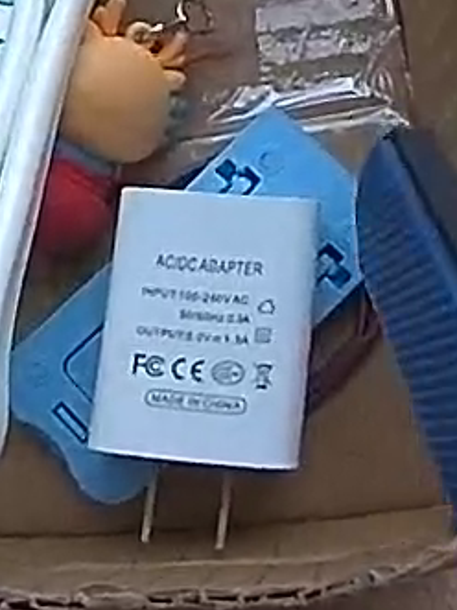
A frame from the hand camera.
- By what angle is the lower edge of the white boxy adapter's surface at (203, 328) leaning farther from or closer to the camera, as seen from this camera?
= 2 degrees closer
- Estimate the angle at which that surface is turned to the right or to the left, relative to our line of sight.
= 5 degrees left
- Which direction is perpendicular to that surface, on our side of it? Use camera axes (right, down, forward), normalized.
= (-0.06, -0.06, -1.00)
